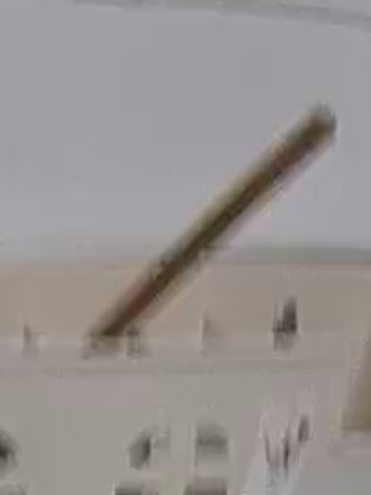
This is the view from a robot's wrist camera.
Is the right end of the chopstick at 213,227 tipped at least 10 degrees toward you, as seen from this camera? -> Yes.
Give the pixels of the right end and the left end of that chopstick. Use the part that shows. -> 333,114 and 96,344
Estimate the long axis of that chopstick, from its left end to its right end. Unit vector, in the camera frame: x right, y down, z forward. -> (0.65, -0.67, -0.36)
